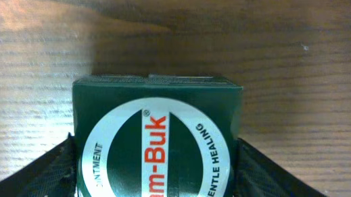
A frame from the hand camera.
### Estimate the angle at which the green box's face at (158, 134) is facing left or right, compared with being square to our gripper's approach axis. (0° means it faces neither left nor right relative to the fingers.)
0°

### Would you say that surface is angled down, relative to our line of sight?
yes

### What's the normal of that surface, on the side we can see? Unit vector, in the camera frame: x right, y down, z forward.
(0.09, 0.19, -0.98)

